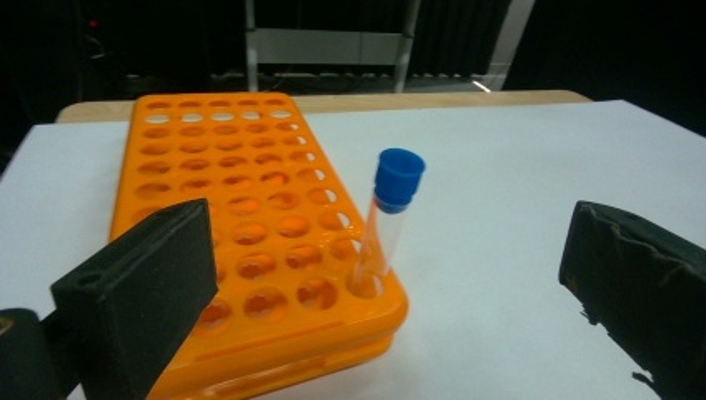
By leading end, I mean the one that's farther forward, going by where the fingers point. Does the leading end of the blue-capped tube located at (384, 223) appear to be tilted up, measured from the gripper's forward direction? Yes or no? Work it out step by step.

Ends: lower (363, 297); upper (404, 149)
Axis, upper to lower (right, down, forward): x=-0.13, y=0.72, z=0.68
Fingers: x=0.00, y=-0.32, z=0.95
Result: no

